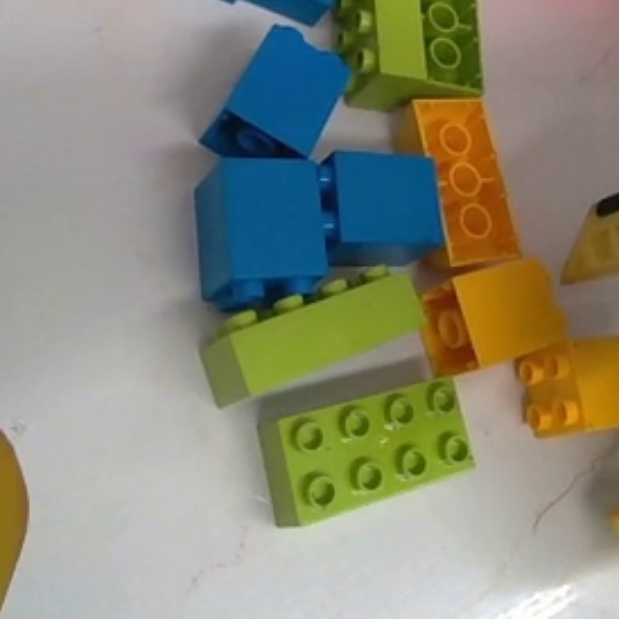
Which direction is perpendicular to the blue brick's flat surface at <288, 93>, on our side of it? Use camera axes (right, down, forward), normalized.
x=0.36, y=-0.18, z=-0.91
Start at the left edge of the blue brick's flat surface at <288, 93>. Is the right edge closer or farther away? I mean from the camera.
farther away
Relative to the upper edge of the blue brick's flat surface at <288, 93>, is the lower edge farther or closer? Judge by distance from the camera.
closer
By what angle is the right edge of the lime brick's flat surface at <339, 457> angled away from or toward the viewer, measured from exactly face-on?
23 deg away from the viewer
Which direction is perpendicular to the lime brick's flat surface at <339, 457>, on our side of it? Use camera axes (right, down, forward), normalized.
x=0.36, y=-0.19, z=-0.91
